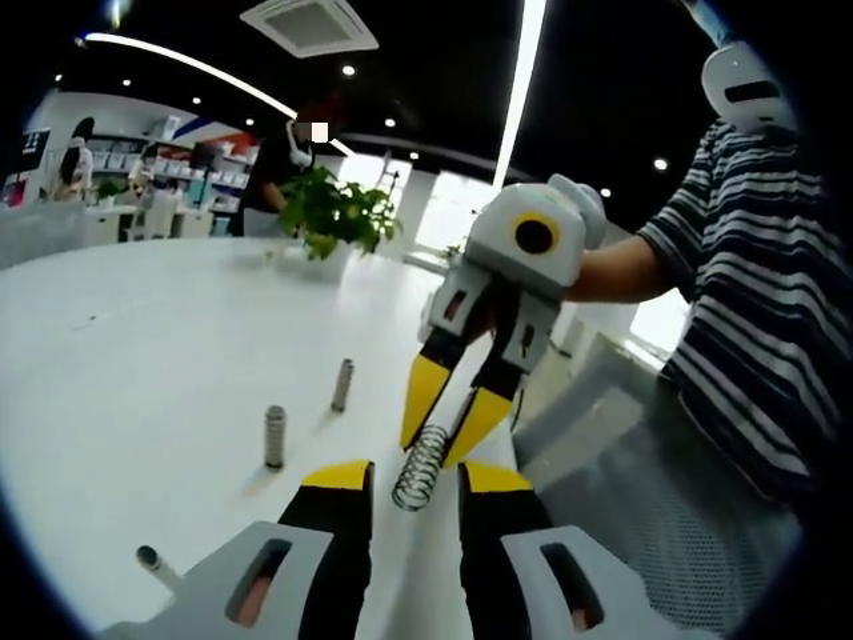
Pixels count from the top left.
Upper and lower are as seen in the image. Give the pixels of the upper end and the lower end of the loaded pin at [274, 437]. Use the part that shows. [276, 405] and [274, 469]
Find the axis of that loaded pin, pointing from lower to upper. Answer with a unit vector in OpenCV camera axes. (0.33, -0.90, -0.27)
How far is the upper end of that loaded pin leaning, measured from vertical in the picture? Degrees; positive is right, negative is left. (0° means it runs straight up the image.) 1
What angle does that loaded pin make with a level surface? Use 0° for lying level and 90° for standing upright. 88°
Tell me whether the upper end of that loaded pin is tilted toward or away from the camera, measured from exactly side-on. toward the camera
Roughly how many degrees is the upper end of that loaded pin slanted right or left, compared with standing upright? right by 1°
